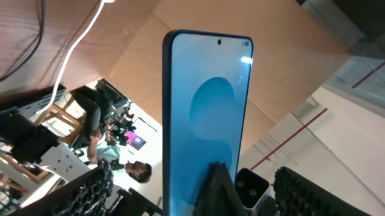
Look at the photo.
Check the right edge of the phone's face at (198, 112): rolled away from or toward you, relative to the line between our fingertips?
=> away
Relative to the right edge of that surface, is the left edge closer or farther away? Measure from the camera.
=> closer
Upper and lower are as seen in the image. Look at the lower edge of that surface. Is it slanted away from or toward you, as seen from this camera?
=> away
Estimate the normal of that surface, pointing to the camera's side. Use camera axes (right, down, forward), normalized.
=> x=0.62, y=0.26, z=-0.74
